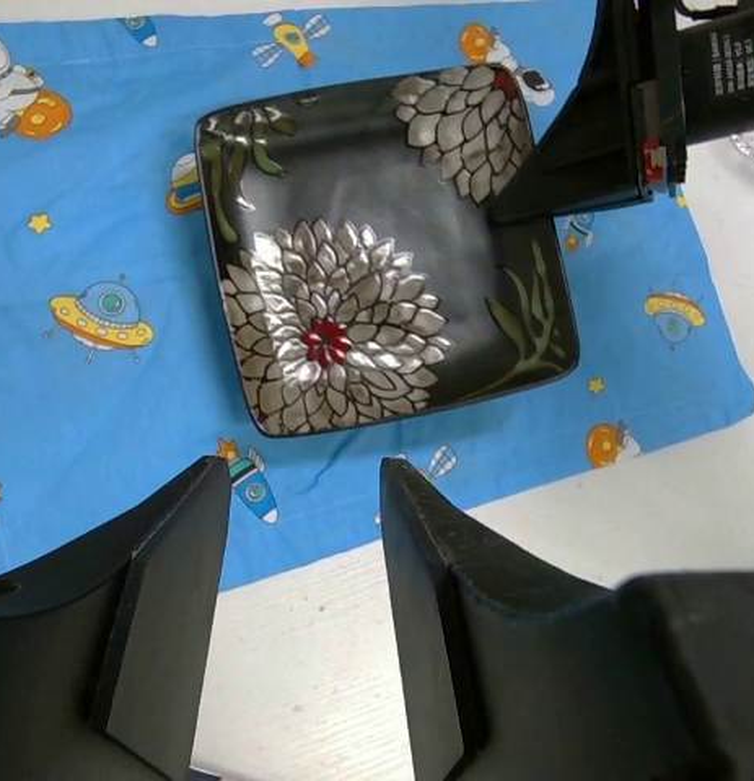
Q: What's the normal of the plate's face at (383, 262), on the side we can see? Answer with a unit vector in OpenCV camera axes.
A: x=0.22, y=-0.05, z=-0.97
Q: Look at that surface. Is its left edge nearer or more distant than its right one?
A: Nearer
